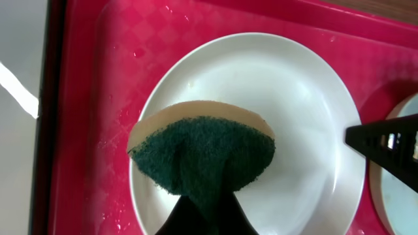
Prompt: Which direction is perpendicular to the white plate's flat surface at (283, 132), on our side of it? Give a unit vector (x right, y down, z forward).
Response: (0.26, -0.01, -0.97)

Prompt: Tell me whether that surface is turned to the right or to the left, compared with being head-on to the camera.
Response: Right

